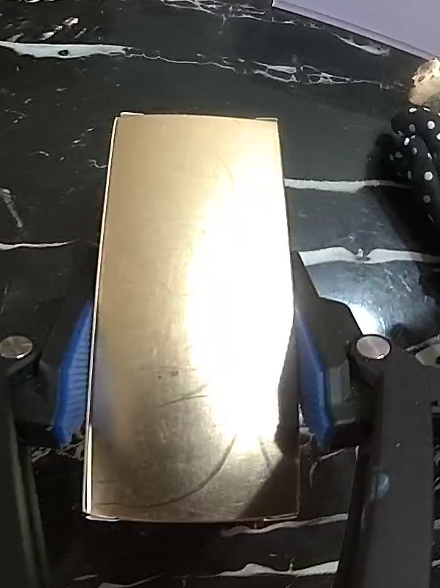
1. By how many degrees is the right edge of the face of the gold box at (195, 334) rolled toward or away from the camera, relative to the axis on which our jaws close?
Away by 2 deg.
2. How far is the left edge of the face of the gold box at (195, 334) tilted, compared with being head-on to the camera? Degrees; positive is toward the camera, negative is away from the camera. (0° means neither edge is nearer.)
4
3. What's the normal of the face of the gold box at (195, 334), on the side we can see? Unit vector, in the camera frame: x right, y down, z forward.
(0.11, -0.21, -0.97)
